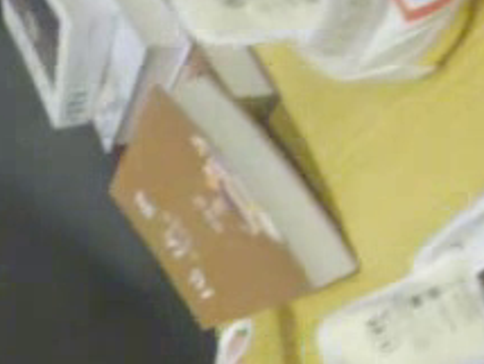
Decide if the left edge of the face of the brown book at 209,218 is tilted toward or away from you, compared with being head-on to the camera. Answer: Away from me
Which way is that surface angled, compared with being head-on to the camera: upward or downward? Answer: Downward
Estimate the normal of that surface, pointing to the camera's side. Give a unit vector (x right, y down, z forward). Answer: [-0.80, 0.41, -0.43]
